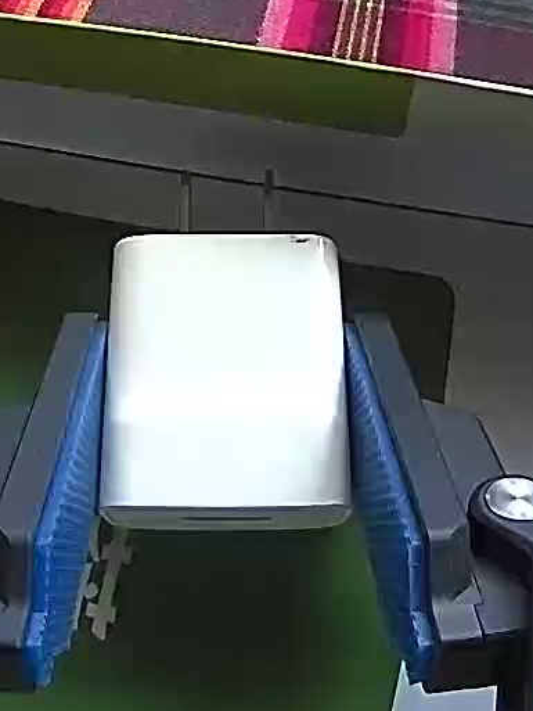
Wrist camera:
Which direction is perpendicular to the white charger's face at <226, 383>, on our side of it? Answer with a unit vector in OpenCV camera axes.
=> [0.04, -0.38, -0.92]
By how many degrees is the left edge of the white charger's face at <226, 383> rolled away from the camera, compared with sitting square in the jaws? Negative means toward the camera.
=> 1
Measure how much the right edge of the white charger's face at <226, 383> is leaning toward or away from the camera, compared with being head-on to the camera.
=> 0°.
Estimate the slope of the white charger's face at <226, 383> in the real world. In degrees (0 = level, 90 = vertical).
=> 3°.
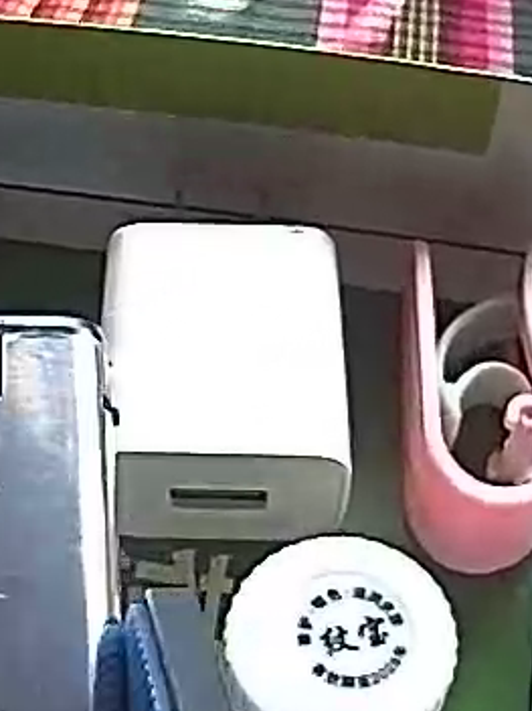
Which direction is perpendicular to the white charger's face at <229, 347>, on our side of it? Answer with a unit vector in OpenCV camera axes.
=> [0.05, -0.62, -0.78]
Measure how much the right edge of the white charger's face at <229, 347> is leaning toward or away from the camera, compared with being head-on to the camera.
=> 2° away.
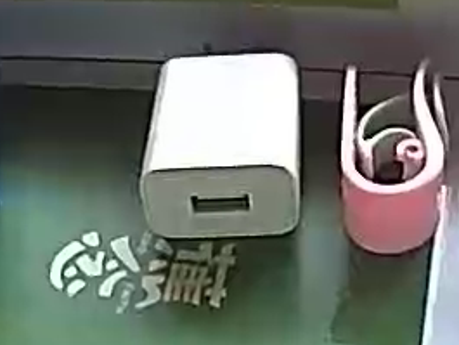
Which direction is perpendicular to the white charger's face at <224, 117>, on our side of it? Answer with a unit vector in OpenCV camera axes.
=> [-0.08, -0.74, -0.67]
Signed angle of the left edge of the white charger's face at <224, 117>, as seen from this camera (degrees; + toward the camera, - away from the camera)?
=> -8
